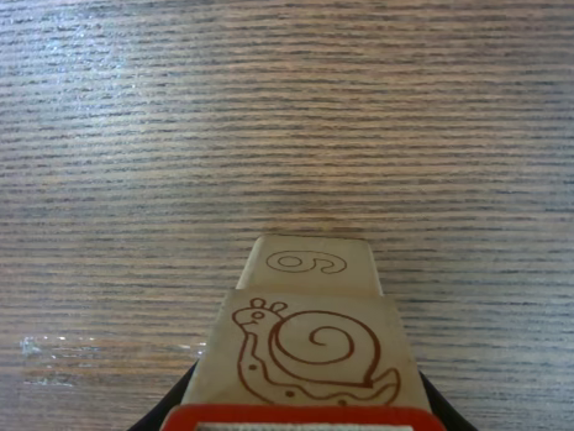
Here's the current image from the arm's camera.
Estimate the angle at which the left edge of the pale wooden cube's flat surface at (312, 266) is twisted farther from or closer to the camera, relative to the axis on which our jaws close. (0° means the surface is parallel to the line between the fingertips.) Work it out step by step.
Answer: Normal (right, down, forward): x=0.04, y=-0.94, z=-0.34
Line between the fingertips: x=1.00, y=0.01, z=-0.05
Result: 3° closer.
